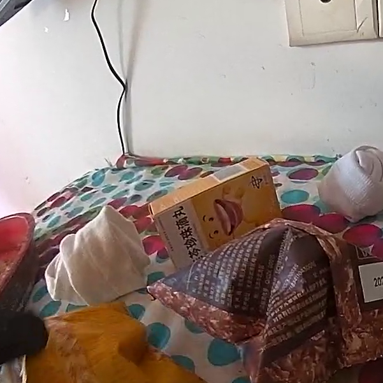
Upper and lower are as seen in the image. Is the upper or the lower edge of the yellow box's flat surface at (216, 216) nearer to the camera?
The upper edge.
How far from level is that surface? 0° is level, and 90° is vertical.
85°.
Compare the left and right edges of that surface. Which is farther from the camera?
The right edge.
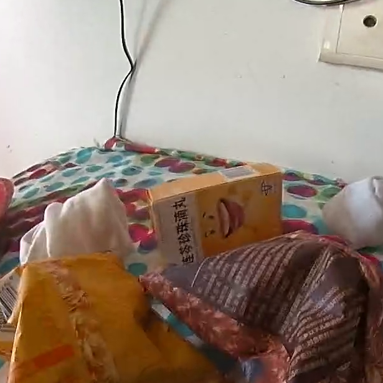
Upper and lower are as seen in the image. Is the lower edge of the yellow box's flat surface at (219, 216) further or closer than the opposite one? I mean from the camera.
Further.
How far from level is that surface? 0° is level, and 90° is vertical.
85°.
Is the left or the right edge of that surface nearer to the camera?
The left edge.
